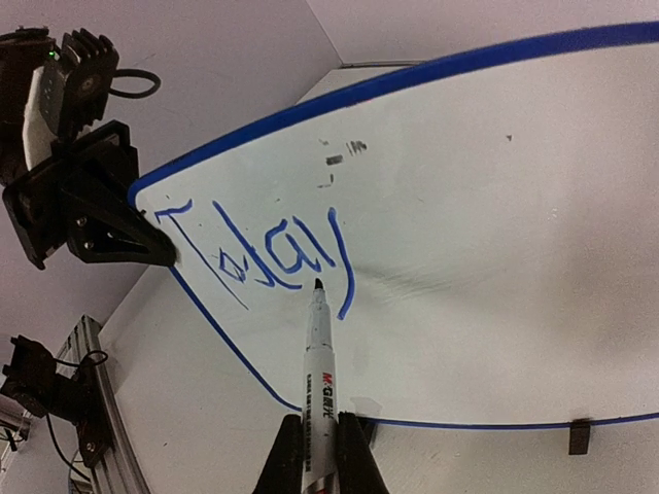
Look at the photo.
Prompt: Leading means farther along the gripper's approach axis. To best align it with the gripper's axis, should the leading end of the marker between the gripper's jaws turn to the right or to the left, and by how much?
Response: Turn it to the left by 1 deg.

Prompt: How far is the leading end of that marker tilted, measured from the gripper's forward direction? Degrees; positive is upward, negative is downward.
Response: 5

